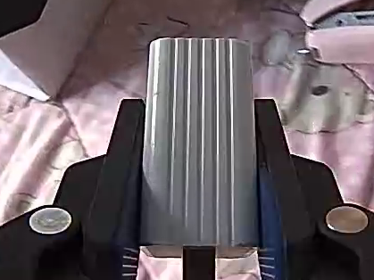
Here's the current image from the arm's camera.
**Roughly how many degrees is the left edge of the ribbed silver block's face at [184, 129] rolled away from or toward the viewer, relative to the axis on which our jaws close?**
toward the viewer by 2°

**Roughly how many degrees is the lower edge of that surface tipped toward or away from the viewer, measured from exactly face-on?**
toward the viewer by 20°

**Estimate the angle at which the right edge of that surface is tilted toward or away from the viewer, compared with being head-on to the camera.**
away from the viewer by 2°

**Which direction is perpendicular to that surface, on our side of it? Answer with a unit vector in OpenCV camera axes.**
(0.03, -0.32, -0.95)

